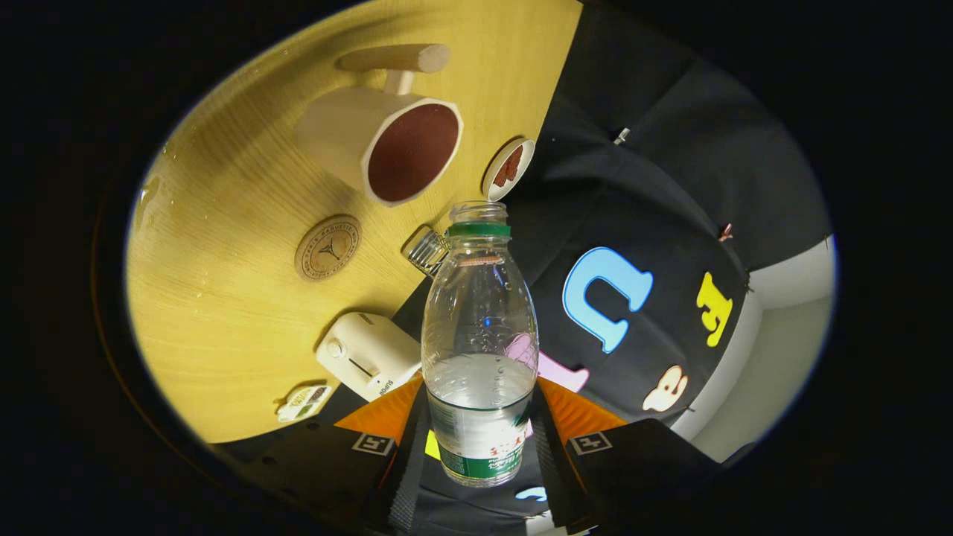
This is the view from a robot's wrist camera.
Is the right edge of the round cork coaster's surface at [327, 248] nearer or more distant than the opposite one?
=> more distant
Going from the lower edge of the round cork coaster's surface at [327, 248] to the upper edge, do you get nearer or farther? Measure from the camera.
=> nearer
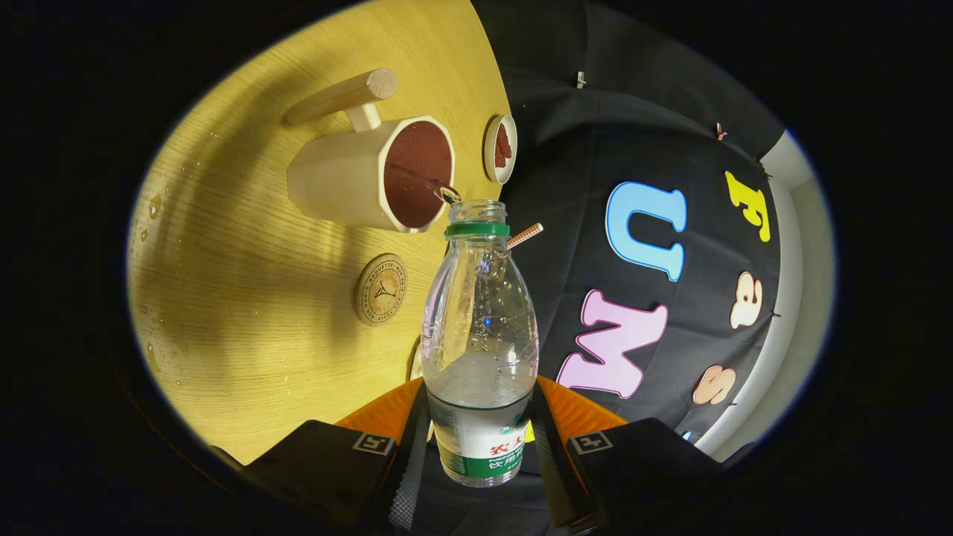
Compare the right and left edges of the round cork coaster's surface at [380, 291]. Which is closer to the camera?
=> left
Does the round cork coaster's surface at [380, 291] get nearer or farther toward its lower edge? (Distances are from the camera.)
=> farther
